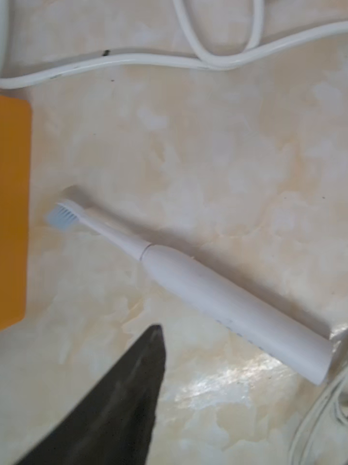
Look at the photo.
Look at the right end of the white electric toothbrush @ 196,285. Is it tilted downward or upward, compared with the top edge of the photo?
Down

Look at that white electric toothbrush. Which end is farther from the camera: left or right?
Left

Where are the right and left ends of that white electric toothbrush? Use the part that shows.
328,368 and 60,198

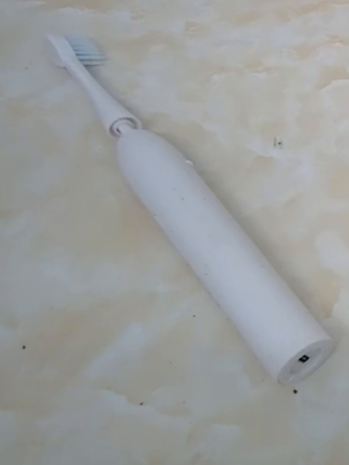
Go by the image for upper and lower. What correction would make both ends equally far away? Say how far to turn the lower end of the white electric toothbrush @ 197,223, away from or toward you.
Turn it 45° away from me

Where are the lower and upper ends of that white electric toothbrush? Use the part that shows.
312,371 and 52,33

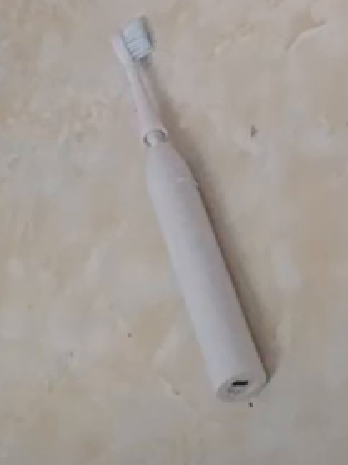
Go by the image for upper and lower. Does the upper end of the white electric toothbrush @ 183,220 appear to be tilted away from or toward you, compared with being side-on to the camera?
Away

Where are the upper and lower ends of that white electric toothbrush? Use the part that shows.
117,26 and 246,400

